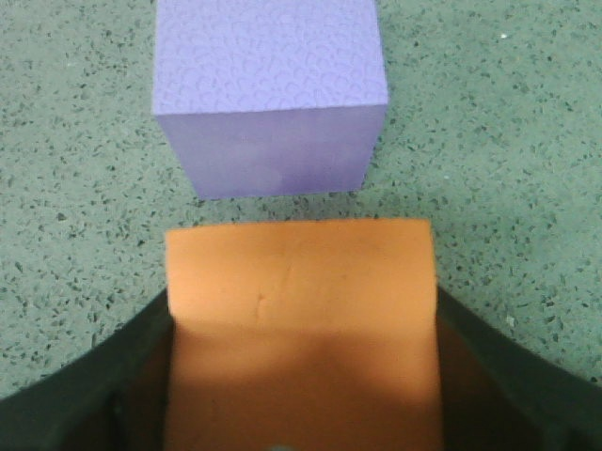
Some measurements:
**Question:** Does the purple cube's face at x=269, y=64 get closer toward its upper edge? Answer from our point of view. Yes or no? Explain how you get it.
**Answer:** Normal (right, down, forward): (-0.01, -0.31, -0.95)
Result: No.

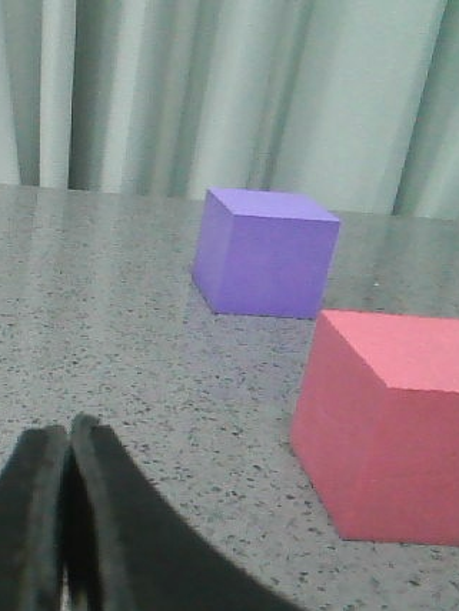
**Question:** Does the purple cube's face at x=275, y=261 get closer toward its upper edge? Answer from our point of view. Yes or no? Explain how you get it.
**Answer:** Normal (right, down, forward): (0.24, 0.41, -0.88)
Result: Yes.

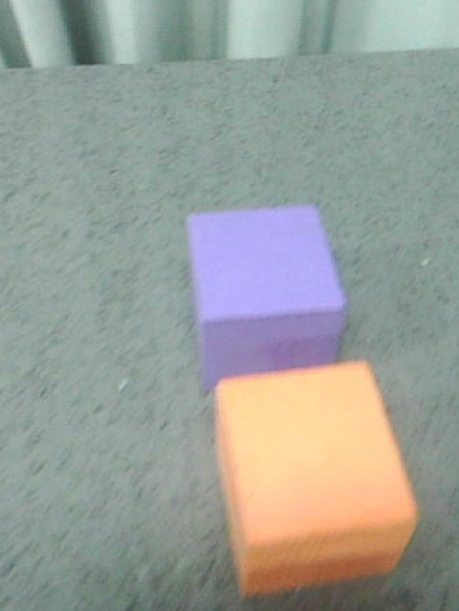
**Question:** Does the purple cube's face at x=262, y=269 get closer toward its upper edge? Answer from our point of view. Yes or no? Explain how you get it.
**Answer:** Normal (right, down, forward): (-0.01, -0.59, -0.81)
Result: No.

